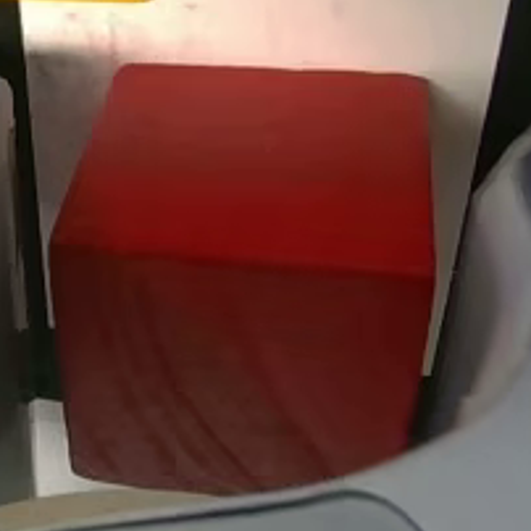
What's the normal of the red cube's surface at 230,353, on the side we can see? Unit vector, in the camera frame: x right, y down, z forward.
x=-0.10, y=0.58, z=-0.81
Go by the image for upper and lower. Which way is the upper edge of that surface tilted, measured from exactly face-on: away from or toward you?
toward me
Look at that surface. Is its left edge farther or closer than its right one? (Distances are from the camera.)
farther
